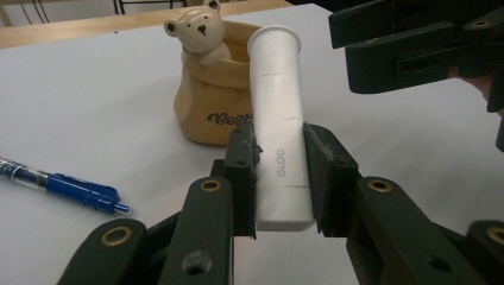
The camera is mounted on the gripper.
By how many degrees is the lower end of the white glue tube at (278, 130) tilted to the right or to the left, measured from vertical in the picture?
to the right by 5°
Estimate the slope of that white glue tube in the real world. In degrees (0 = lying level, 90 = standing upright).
16°
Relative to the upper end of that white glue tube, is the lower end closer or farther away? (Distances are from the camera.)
closer
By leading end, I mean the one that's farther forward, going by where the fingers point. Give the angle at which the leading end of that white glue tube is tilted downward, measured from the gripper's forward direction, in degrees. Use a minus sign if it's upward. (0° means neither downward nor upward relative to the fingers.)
-44
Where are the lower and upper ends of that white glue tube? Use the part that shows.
(287, 231) and (269, 26)
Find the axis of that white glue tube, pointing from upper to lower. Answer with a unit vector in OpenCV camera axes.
(0.03, 0.88, -0.47)
